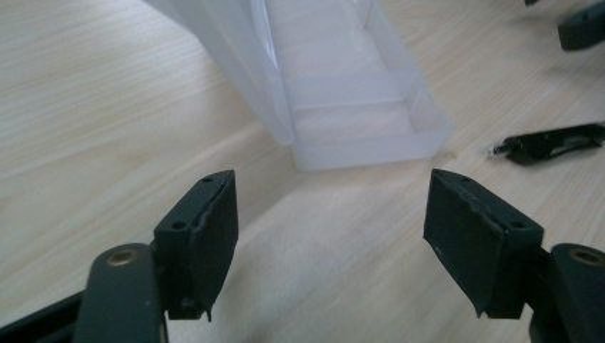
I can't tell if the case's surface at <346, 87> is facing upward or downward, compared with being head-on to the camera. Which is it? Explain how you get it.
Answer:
Normal (right, down, forward): x=0.05, y=-0.57, z=-0.82
Result: up
